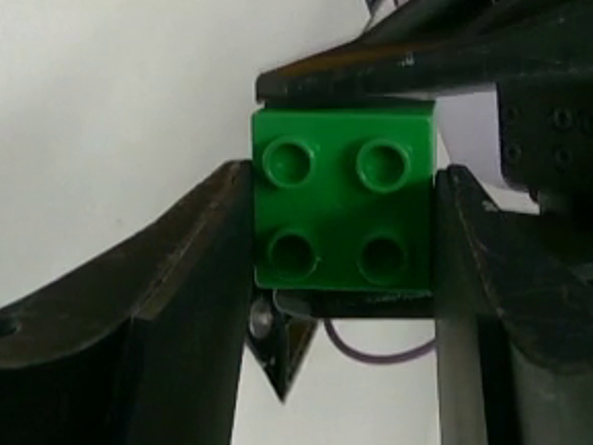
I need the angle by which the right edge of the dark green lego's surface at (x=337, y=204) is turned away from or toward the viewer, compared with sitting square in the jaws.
Toward by 6 degrees
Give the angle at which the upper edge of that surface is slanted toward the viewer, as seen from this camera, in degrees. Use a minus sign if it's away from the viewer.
11
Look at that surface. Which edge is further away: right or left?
Left
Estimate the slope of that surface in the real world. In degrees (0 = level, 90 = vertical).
70 degrees
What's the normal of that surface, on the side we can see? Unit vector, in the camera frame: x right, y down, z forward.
[-0.19, 0.21, -0.96]
